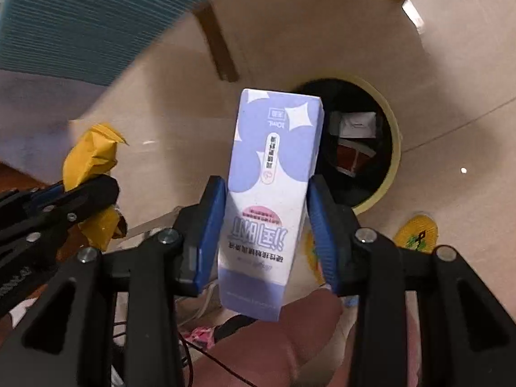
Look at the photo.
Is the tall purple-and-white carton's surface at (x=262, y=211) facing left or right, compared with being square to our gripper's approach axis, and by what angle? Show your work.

Normal (right, down, forward): (-0.32, 0.16, -0.93)
Fingers: (0.02, -0.53, 0.85)
Result: Left by 19 degrees.

